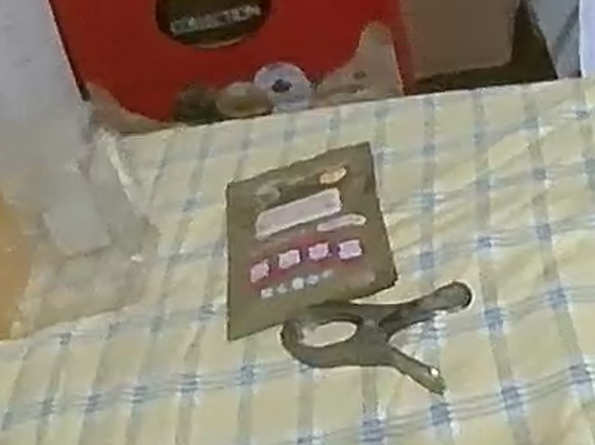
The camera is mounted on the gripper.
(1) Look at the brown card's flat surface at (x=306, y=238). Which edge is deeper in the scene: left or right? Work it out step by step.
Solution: Normal (right, down, forward): [-0.32, -0.77, -0.56]
Result: Left
